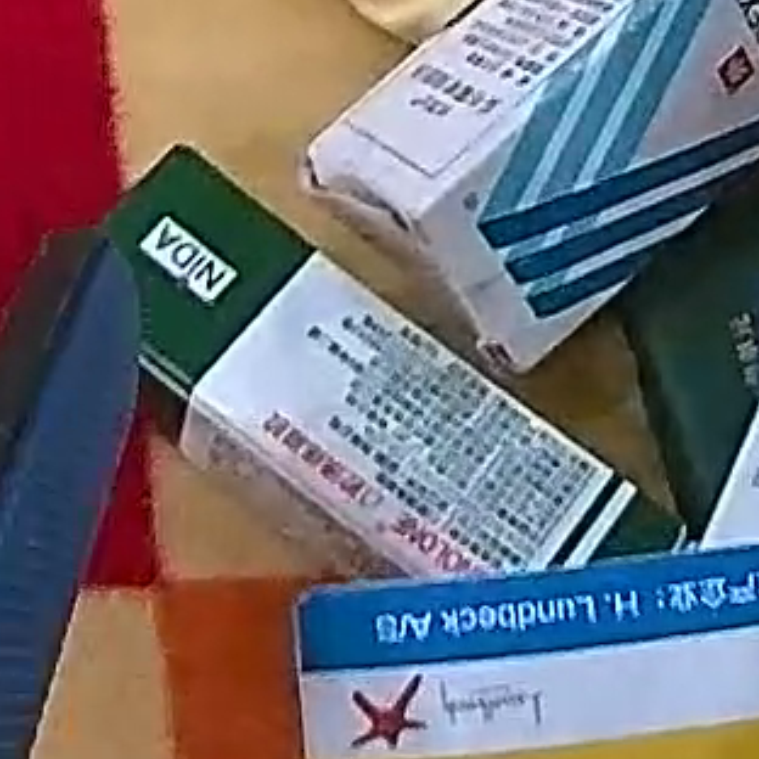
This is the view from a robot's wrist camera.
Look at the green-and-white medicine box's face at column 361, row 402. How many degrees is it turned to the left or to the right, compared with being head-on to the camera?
6 degrees to the right.
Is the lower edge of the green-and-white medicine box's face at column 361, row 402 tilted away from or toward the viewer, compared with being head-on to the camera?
Toward the viewer.
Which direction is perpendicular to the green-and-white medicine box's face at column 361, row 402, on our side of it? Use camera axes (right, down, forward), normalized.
x=0.12, y=-0.26, z=-0.96
